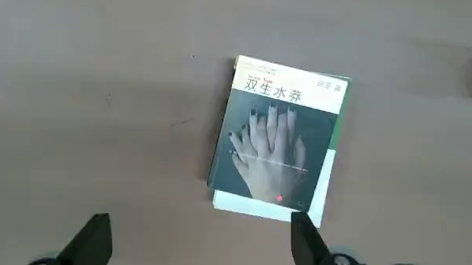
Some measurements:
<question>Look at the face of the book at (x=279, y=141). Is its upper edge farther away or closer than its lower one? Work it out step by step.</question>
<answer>Normal (right, down, forward): [-0.01, 0.21, -0.98]
Result: closer</answer>
